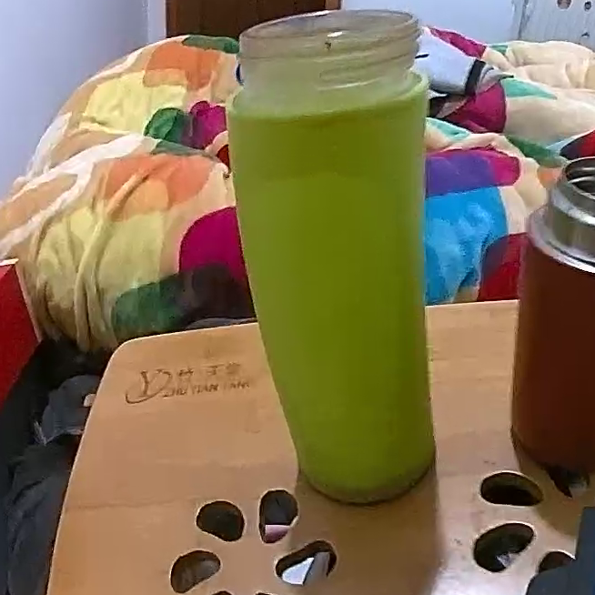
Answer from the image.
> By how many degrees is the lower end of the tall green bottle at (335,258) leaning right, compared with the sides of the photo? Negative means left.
7
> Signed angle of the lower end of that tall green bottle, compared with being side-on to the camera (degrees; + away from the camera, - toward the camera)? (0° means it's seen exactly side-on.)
36
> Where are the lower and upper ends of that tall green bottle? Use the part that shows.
(384,502) and (324,11)
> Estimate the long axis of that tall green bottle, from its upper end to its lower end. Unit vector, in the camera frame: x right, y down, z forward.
x=0.19, y=0.82, z=0.54
